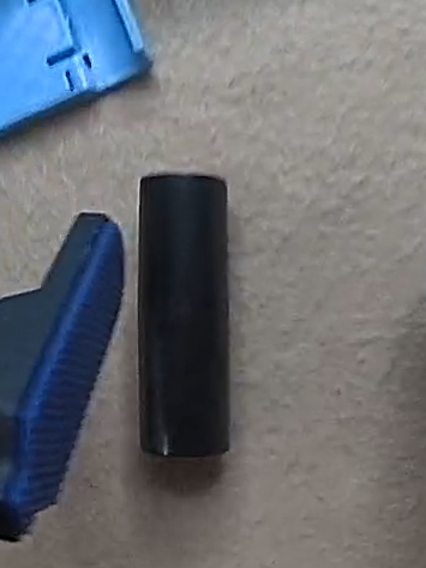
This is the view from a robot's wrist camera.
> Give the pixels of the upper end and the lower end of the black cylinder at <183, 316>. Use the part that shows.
<179, 174> and <189, 458>
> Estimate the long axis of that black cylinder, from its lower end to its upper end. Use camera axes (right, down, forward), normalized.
x=-0.03, y=-1.00, z=0.02
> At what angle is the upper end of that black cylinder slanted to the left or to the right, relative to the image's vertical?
Left by 2 degrees.
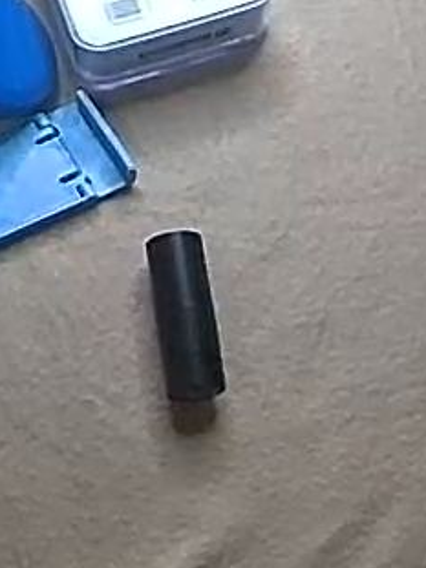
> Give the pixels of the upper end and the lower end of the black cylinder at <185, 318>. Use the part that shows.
<172, 231> and <198, 404>
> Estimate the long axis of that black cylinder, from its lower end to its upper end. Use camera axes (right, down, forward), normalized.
x=-0.16, y=-0.94, z=0.29
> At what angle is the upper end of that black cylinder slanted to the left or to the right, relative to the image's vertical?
Left by 9 degrees.
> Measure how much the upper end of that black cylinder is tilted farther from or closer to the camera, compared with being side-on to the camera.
Farther by 16 degrees.
